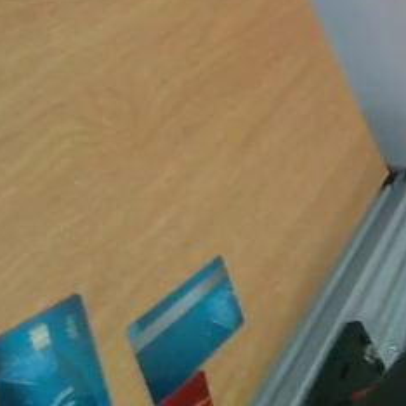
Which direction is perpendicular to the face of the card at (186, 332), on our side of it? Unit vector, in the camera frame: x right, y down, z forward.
x=0.72, y=-0.11, z=-0.68

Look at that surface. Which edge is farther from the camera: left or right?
right

